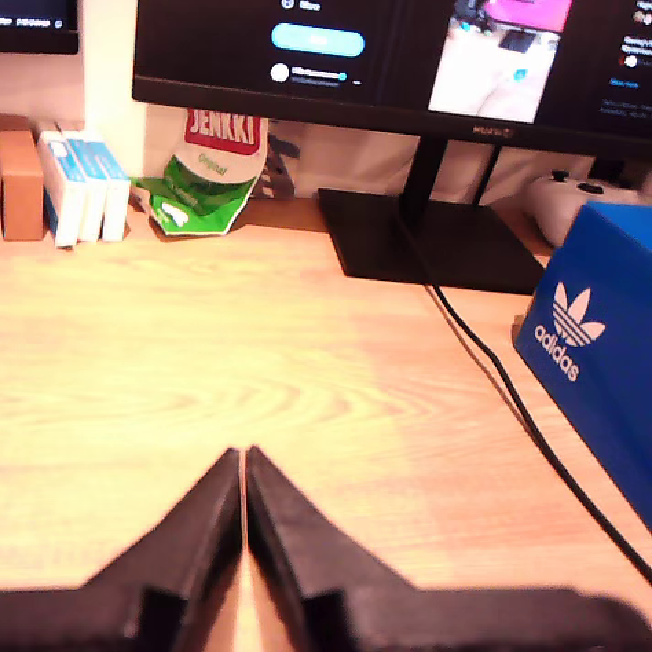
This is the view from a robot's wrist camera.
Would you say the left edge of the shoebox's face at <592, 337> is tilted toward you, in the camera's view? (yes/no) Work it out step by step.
Normal (right, down, forward): [-0.96, -0.10, -0.26]
Result: no
